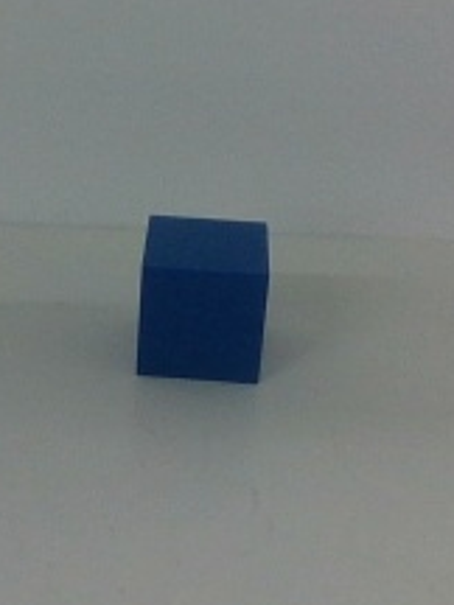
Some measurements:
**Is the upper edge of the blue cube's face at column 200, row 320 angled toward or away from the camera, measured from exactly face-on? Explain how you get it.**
Normal (right, down, forward): x=0.01, y=0.59, z=-0.81
Result: Toward

